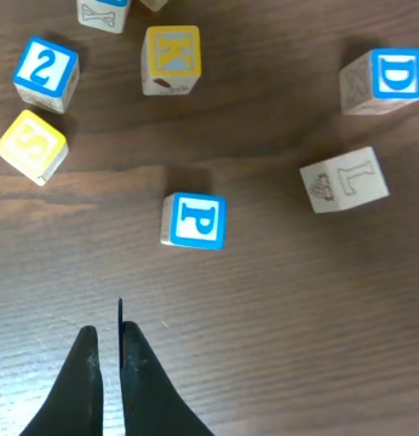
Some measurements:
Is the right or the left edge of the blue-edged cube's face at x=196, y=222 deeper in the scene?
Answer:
the right edge
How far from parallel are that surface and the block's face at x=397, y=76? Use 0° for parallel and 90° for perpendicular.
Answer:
3 deg
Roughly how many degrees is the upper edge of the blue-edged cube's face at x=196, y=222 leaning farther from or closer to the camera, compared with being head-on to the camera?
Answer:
farther from the camera by 4 deg
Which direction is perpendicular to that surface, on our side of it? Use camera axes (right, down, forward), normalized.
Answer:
x=0.30, y=-0.08, z=-0.95
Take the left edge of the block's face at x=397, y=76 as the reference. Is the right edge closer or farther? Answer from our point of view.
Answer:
farther
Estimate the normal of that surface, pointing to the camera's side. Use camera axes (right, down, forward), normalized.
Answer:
x=0.29, y=-0.02, z=-0.96
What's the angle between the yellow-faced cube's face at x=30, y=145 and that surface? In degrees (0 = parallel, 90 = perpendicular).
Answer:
3 deg
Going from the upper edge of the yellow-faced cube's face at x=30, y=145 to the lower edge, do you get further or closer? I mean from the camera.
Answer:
closer
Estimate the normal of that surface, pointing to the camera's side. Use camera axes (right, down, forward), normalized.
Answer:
x=0.29, y=-0.07, z=-0.95
